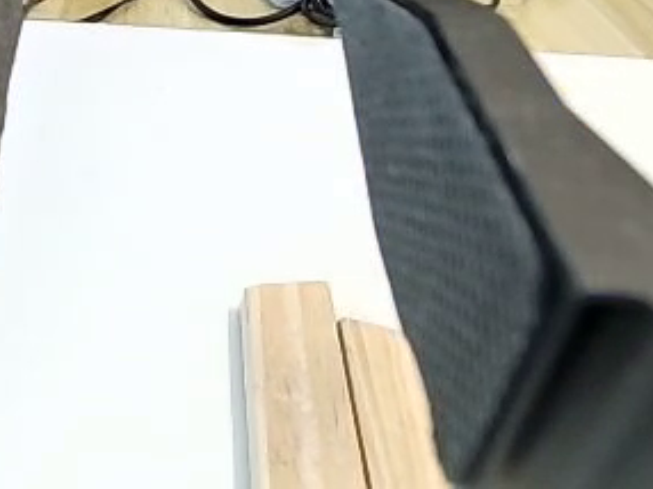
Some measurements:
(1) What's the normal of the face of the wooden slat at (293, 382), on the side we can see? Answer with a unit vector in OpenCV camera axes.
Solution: [0.20, -0.61, -0.76]
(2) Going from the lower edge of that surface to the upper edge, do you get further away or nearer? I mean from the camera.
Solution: further away
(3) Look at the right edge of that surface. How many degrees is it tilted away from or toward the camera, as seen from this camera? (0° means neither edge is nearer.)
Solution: away by 12°
